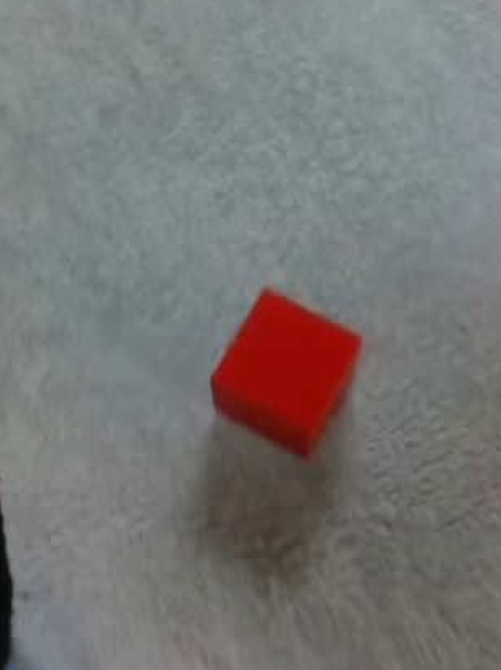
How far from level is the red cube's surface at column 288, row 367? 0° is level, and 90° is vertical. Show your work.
Normal (right, down, forward): [-0.05, -0.27, -0.96]
Up: [-0.01, -0.34, -0.94]
Result: 5 degrees.
